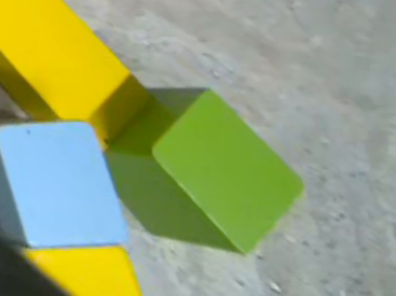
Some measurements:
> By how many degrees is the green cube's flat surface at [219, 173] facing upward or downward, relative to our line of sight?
3 degrees upward
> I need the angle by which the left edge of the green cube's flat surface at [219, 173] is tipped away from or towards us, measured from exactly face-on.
41 degrees towards us
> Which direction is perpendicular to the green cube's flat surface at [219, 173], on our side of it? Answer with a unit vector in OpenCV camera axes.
[0.65, -0.06, -0.76]
